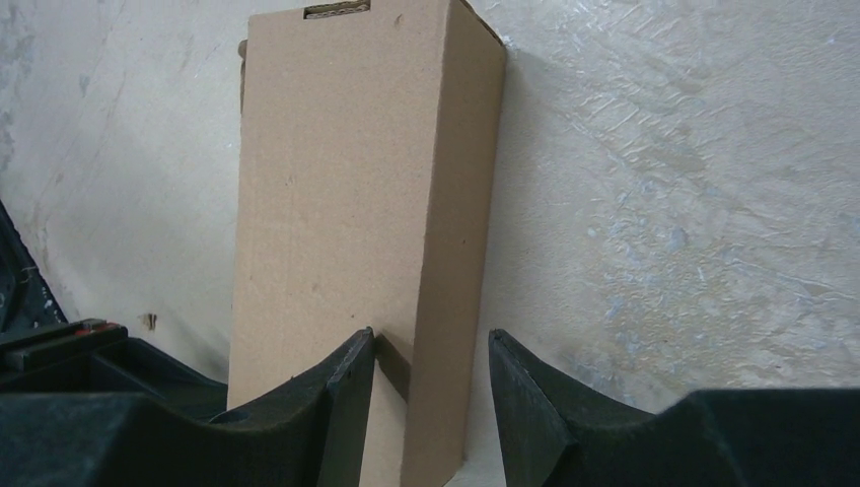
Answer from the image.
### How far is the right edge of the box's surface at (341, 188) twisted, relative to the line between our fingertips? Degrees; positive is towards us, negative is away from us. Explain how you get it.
Normal (right, down, forward): (-0.48, 0.04, -0.88)
Line between the fingertips: (1.00, 0.00, -0.02)
Result: 28

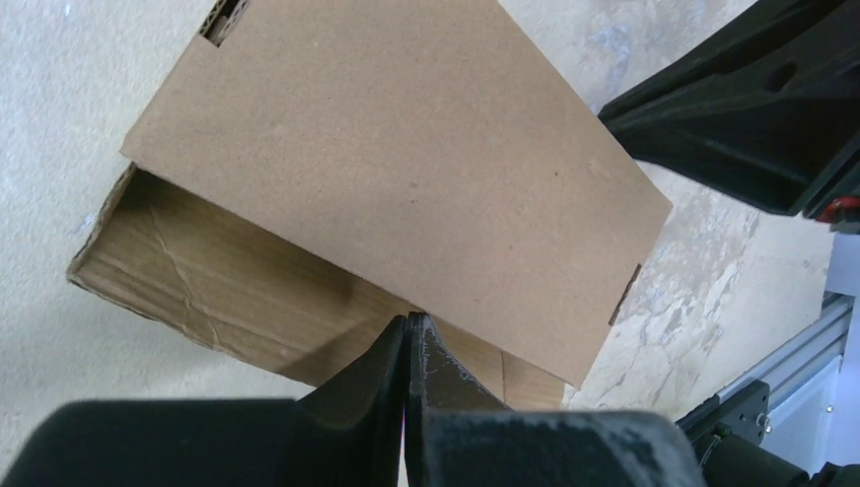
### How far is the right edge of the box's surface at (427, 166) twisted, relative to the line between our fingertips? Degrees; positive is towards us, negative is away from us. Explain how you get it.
Normal (right, down, forward): (0.49, 0.21, -0.85)
Line between the fingertips: (1.00, 0.01, 0.00)
Result: -30

